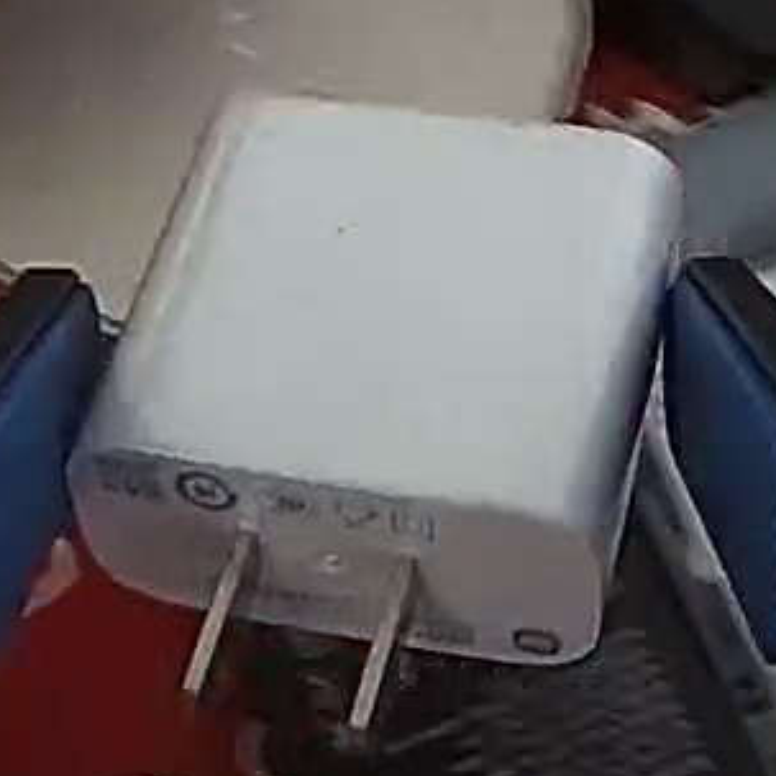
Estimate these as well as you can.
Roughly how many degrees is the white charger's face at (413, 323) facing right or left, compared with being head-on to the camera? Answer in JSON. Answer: {"direction": "left", "degrees": 2}
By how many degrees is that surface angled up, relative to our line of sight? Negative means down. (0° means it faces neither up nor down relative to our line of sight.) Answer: 36
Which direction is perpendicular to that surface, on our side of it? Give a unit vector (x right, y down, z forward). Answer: x=-0.04, y=-0.56, z=-0.83
